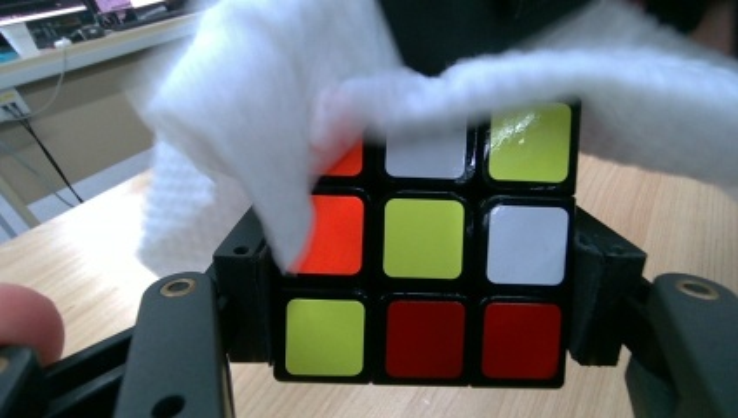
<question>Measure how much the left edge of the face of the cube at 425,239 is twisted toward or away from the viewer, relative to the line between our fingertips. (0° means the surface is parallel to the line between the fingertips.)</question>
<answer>away by 4 deg</answer>
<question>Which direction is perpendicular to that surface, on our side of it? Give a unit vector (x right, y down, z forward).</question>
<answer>x=-0.06, y=0.01, z=-1.00</answer>
